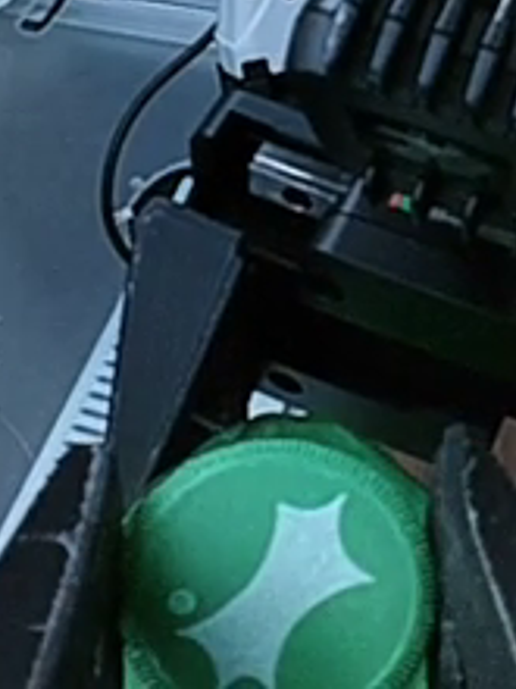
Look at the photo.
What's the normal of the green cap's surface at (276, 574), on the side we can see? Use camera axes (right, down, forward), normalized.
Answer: x=-0.18, y=-0.17, z=-0.97
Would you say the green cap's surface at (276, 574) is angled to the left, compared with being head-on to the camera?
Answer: yes
